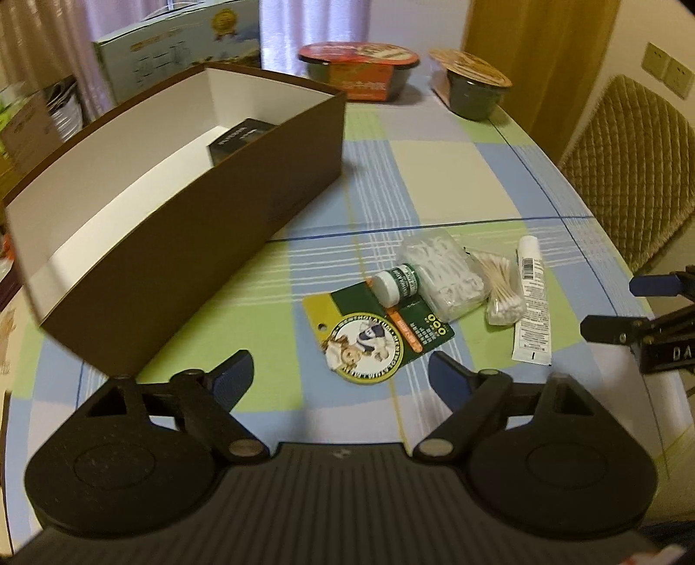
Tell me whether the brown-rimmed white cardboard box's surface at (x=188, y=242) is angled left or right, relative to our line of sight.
Right.

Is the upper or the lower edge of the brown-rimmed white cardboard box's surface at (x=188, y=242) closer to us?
Upper.

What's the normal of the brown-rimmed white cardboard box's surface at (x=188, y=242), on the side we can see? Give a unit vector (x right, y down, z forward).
[0.83, 0.50, -0.25]

